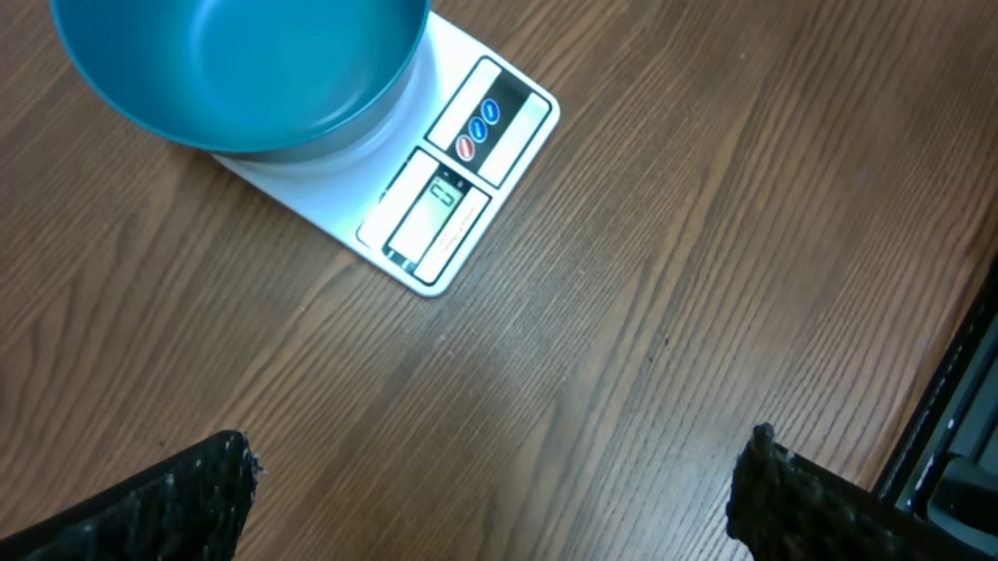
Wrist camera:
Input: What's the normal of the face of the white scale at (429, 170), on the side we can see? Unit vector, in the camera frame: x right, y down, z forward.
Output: [0.18, -0.05, -0.98]
